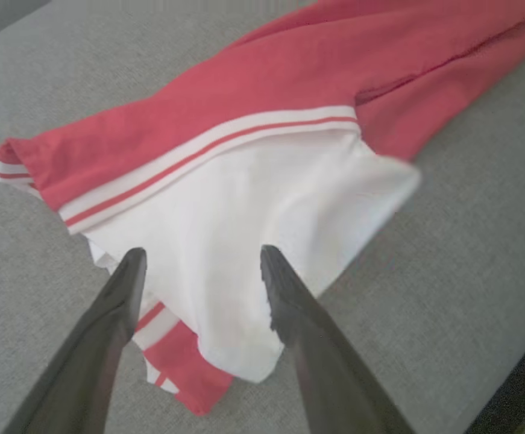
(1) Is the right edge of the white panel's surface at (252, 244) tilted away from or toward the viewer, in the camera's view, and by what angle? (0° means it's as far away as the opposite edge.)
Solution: Away by 4°
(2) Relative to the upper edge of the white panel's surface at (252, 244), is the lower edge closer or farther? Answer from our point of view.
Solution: Closer
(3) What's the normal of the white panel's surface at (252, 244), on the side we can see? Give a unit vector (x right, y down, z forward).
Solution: x=0.11, y=-0.23, z=-0.97
